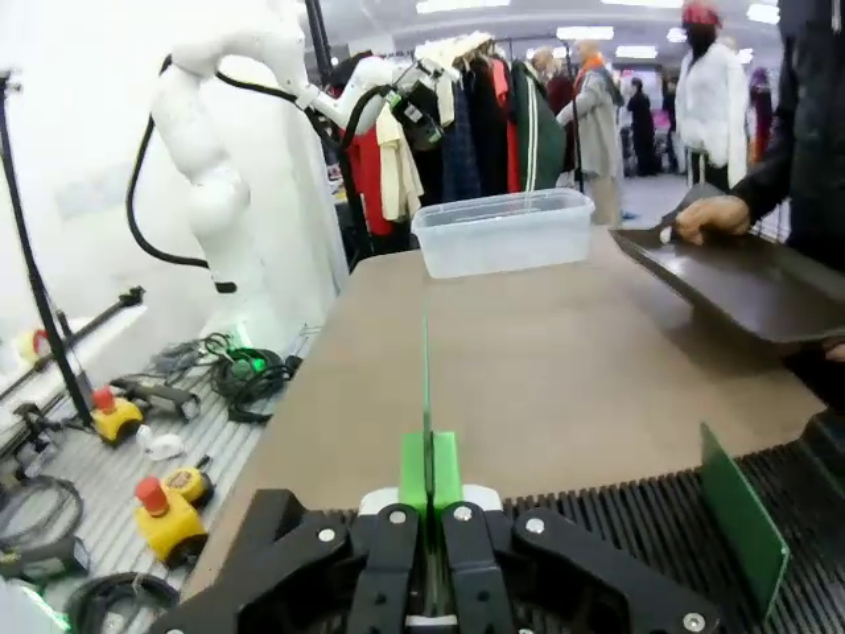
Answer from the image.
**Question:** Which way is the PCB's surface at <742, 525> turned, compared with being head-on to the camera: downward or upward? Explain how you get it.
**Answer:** Normal (right, down, forward): x=-0.92, y=0.33, z=0.19
Result: Downward.

